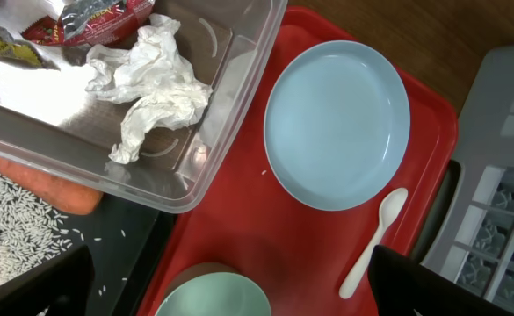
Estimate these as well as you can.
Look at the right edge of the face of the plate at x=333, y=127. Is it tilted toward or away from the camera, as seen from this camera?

Away from the camera

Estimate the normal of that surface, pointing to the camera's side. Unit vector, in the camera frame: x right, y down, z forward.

x=0.33, y=0.12, z=-0.94

